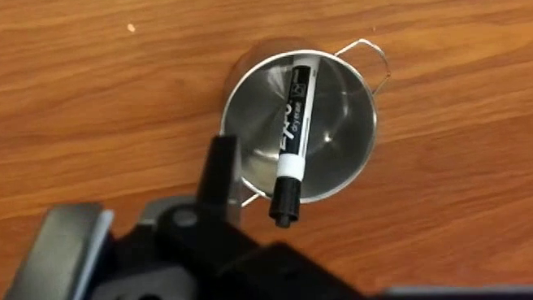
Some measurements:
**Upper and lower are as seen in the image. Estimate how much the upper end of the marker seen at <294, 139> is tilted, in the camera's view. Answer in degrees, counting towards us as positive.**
-18

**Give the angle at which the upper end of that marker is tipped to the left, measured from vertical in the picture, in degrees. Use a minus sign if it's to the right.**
-8

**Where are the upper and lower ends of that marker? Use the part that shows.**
<306, 54> and <282, 227>

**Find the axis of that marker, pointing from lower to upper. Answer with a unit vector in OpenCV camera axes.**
(0.14, -0.95, 0.29)

